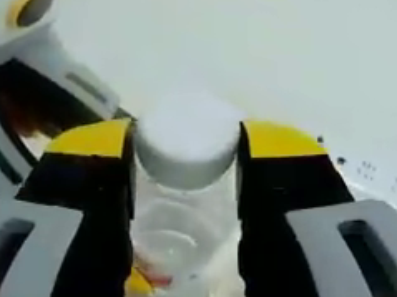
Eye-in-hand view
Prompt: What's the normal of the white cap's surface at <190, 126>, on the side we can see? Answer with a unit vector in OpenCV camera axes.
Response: [0.13, -0.51, -0.85]

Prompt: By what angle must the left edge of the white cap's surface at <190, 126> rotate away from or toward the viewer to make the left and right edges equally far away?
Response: Turn it away from the viewer by 8 degrees.

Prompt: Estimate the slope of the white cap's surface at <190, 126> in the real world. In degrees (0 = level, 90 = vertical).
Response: 8 degrees.

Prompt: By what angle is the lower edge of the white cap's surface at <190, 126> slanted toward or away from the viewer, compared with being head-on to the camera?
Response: Toward by 34 degrees.

